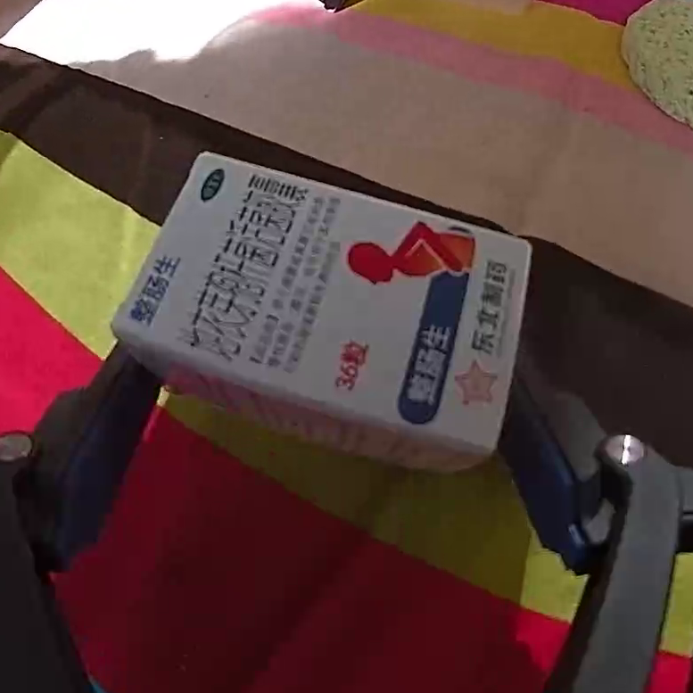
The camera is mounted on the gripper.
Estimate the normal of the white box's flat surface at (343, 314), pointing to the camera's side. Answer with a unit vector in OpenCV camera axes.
[0.03, -0.30, -0.95]
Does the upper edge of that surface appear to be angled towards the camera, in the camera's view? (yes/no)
no
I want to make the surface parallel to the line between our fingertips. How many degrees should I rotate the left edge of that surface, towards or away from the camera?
turn it towards the camera by 1 degree
